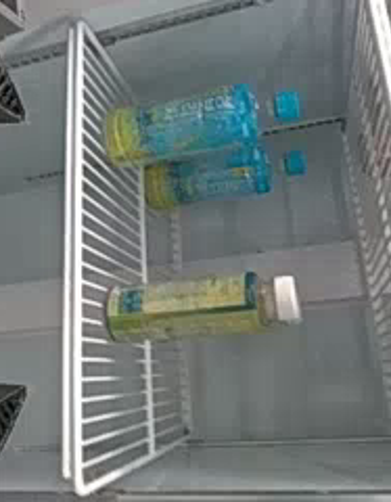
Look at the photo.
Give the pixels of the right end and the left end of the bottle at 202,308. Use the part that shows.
298,297 and 106,320

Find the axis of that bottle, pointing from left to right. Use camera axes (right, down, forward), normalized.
[0.98, -0.14, -0.17]

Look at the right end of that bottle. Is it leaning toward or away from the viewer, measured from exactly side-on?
Toward the viewer

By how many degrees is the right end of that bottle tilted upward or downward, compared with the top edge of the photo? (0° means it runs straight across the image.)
Upward by 7°

